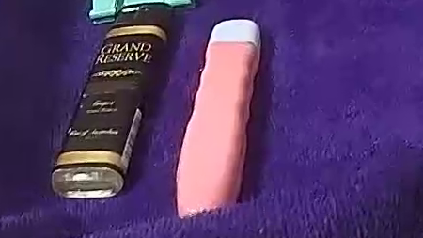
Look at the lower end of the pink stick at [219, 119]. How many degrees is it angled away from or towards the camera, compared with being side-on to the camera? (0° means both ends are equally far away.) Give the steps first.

Ends: lower [203, 221]; upper [240, 18]
Axis, upper to lower (right, down, forward): [-0.13, 0.72, -0.68]
Result: towards by 45°

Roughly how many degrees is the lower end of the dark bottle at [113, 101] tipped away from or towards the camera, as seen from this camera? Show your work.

Ends: lower [80, 203]; upper [153, 2]
Axis, upper to lower (right, down, forward): [-0.15, 0.72, -0.67]
Result: towards by 43°

